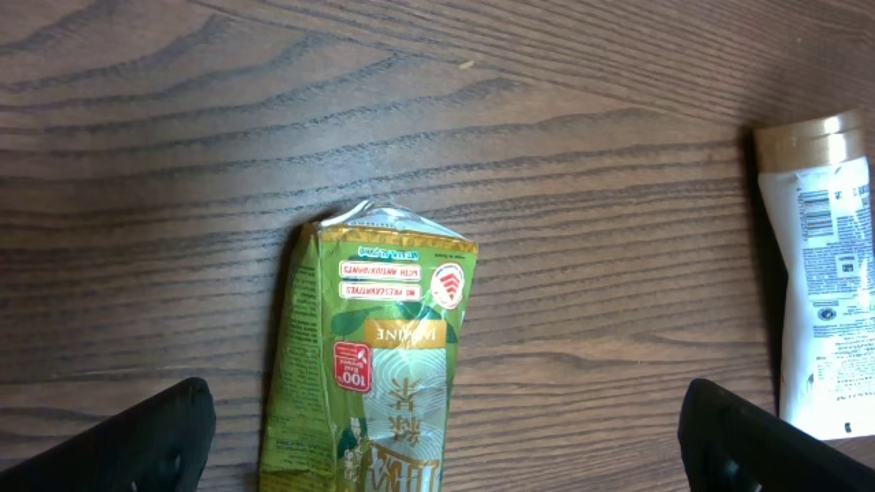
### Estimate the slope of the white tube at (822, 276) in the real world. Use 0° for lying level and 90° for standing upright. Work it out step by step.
Ends: upper (816, 118); lower (829, 440)
Axis, lower to upper (right, down, forward): x=-0.24, y=-0.94, z=-0.22
Up: x=0.41, y=0.04, z=-0.91
Result: 4°

